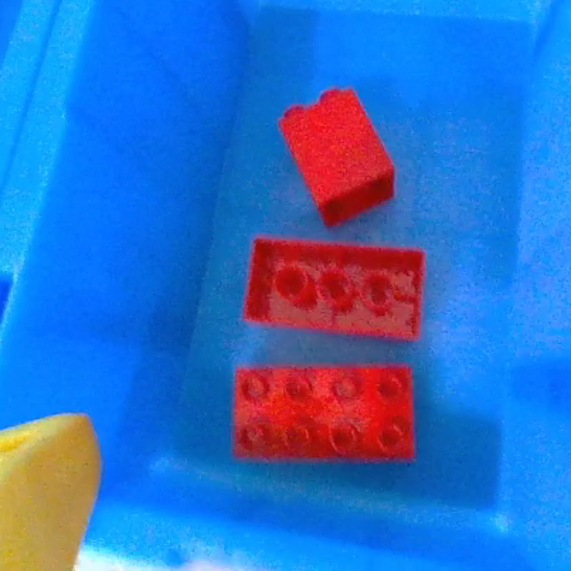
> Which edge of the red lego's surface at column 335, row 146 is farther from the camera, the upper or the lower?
Upper.
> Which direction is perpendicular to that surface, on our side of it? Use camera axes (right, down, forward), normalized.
[-0.19, -0.15, -0.97]
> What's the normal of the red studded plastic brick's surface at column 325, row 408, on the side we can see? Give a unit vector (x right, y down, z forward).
[-0.19, -0.15, -0.97]
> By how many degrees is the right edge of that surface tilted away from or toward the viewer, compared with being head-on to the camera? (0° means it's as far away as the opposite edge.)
7° toward.
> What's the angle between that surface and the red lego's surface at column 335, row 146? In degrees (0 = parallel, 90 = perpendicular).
0°.
